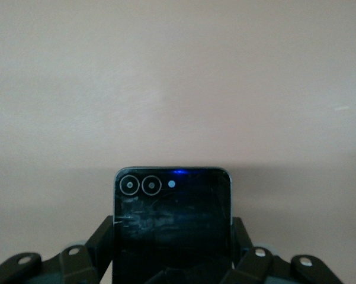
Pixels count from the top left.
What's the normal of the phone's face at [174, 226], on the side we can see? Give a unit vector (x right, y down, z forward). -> [-0.04, -0.09, -0.99]
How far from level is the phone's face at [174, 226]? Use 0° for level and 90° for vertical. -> 6 degrees
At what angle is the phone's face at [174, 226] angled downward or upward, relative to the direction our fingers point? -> 12 degrees up
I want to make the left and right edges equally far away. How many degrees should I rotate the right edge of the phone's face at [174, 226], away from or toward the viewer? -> turn it 3 degrees away from the viewer
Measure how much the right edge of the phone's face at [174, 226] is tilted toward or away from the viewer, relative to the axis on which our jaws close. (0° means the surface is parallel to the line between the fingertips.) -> 1 degree away
